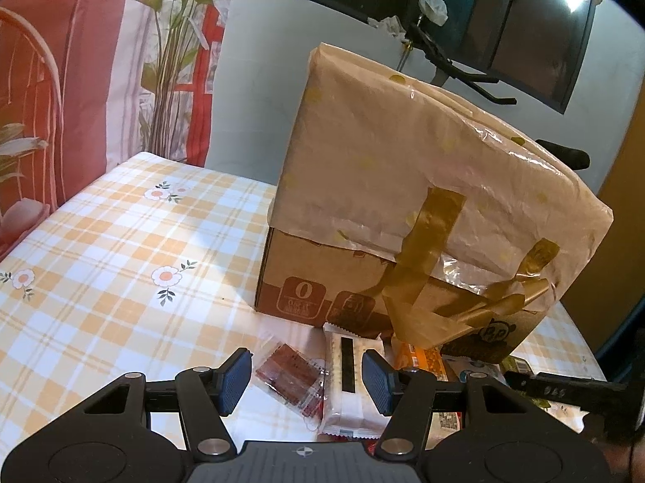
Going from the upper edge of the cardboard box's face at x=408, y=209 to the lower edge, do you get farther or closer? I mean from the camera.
Farther
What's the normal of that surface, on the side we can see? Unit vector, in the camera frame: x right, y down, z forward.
[-0.07, 0.53, -0.84]
